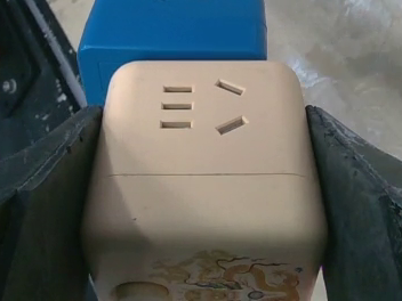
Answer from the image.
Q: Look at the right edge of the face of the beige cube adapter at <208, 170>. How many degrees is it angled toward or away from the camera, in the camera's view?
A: 1° toward the camera.
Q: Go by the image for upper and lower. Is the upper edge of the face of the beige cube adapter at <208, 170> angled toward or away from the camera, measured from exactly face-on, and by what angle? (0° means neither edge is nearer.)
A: 32° away from the camera.
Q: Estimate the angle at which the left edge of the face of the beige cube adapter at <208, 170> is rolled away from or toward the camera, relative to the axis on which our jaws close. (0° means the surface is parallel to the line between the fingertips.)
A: 0°.
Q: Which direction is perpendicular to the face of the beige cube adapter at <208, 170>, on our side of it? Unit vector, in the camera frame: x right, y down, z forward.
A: [-0.02, -0.55, -0.83]
